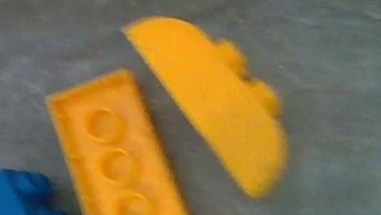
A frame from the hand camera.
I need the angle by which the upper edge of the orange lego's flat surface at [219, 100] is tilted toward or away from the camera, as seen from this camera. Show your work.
Normal (right, down, forward): (-0.11, -0.15, -0.98)
Result: 9 degrees away
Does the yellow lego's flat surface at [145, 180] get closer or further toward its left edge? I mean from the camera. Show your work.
Normal (right, down, forward): (-0.13, -0.15, -0.98)
Result: Further
